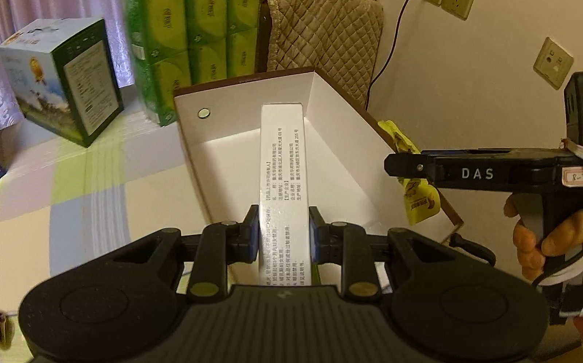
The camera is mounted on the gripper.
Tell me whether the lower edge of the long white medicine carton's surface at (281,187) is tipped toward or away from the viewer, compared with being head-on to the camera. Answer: Toward the viewer.
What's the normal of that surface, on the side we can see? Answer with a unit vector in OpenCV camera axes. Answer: x=0.03, y=-0.34, z=-0.94
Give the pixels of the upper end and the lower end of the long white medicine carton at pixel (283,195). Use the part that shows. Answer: (281,103) and (286,286)
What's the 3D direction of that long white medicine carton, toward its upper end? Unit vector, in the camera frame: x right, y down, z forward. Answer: x=-0.04, y=-0.94, z=0.34
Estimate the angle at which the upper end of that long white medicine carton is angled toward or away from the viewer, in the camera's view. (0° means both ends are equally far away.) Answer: 19° away from the viewer.
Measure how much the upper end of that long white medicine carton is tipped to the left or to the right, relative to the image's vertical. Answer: 2° to the left.
